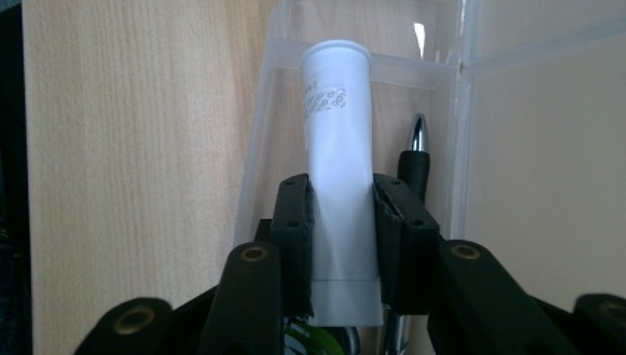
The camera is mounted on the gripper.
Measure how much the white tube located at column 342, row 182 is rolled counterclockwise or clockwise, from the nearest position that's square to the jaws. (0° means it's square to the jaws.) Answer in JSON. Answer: {"direction": "counterclockwise", "degrees": 1}
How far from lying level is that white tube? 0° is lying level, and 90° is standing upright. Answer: 4°
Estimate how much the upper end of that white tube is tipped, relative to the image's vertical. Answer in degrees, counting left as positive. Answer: 2
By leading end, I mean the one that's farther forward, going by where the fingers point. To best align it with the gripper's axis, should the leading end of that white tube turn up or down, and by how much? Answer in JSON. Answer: {"turn": "down", "degrees": 60}
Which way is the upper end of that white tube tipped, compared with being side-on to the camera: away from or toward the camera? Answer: Away
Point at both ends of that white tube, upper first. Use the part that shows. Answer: column 337, row 39 and column 347, row 326
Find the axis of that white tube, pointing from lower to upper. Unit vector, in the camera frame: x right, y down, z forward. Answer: x=-0.01, y=-0.98, z=0.20
